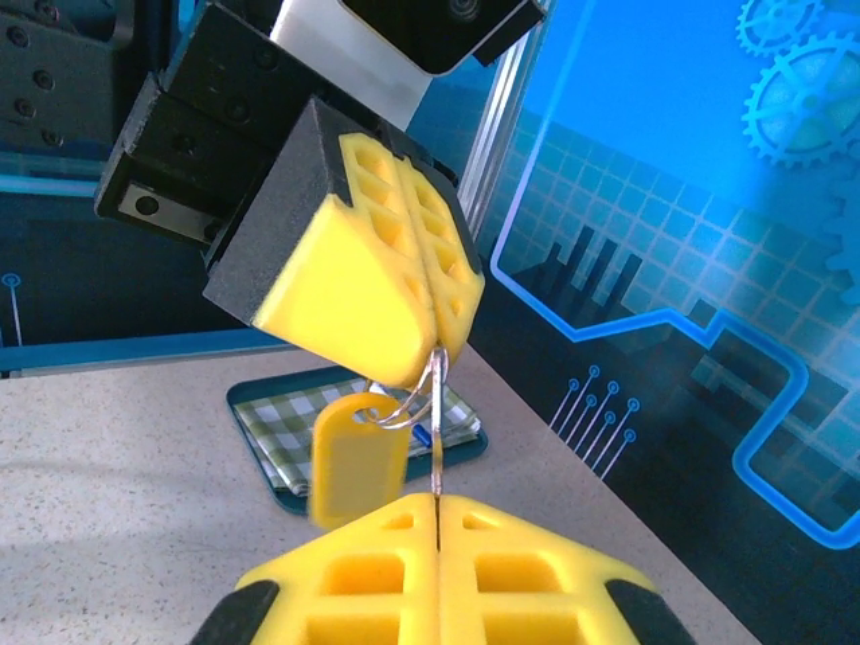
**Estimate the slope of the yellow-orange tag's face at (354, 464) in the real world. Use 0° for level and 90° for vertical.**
87°

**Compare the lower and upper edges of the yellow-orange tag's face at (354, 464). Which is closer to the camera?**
The upper edge

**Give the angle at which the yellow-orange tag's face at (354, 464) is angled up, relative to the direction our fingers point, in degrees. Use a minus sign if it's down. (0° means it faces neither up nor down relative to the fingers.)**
-7

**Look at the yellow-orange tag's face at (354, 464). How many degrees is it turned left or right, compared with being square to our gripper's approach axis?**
21° right

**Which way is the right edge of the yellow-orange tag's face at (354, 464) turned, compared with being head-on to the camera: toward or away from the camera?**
Away from the camera

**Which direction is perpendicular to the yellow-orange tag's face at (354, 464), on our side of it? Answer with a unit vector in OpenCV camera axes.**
[0.35, 0.50, -0.80]

